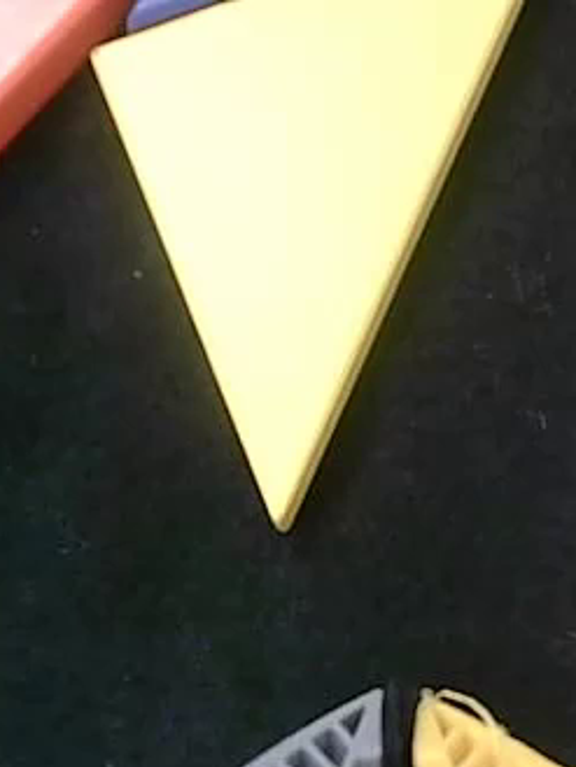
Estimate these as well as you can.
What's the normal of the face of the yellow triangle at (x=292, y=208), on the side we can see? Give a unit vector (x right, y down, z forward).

(-0.13, -0.28, -0.95)

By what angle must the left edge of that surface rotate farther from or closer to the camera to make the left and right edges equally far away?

Turn it 7° closer to the camera.

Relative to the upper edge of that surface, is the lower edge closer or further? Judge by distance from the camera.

Closer.

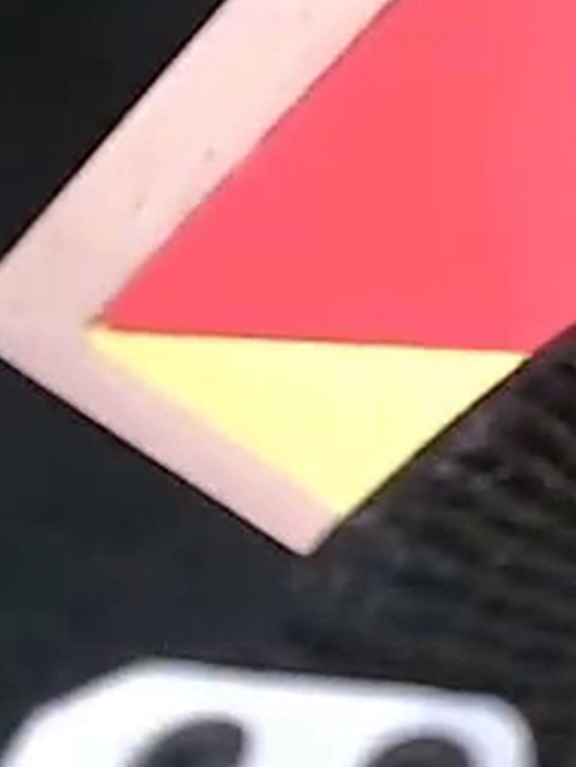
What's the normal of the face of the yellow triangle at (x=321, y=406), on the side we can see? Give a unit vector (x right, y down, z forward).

(-0.37, 0.67, -0.65)

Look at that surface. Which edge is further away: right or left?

The left edge.

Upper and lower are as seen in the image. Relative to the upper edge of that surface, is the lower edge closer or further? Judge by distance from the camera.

Further.

